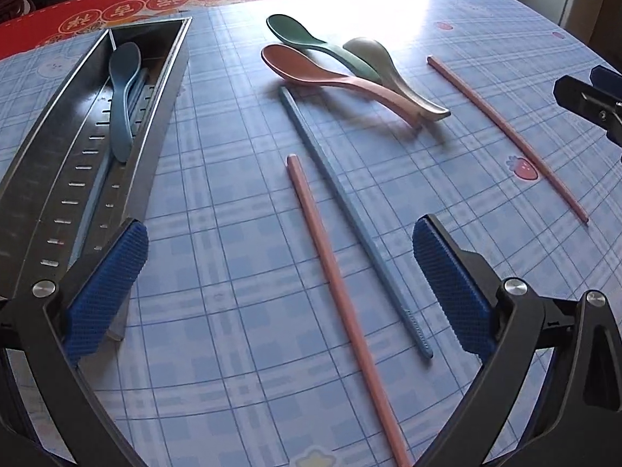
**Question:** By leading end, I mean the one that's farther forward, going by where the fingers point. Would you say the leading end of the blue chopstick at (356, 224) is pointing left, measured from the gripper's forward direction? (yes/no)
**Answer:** Yes.

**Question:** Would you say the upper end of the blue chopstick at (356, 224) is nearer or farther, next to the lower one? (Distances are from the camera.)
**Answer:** Farther.

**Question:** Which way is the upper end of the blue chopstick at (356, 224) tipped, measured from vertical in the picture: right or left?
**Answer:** Left.

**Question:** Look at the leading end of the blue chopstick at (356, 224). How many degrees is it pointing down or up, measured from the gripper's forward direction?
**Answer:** 26 degrees up.

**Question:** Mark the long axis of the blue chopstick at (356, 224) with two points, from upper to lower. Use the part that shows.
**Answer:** (279, 87) and (429, 359)

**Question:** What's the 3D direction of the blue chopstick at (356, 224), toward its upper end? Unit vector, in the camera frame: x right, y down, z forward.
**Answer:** x=-0.37, y=-0.82, z=0.43

